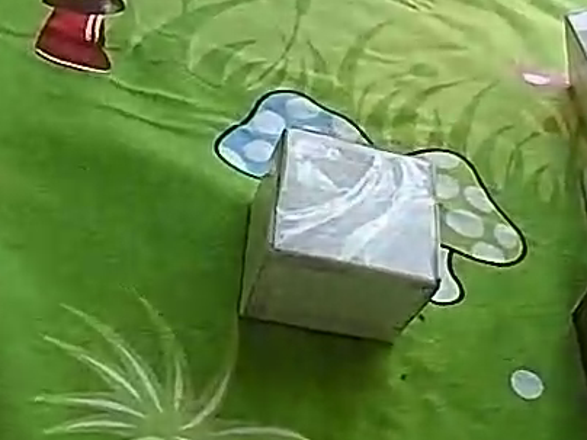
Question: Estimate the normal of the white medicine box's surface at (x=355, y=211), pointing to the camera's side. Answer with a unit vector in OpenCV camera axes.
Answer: x=0.26, y=-0.55, z=-0.79

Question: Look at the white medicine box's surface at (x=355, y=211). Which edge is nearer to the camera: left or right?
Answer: left

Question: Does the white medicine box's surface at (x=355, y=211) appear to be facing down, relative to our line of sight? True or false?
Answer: false

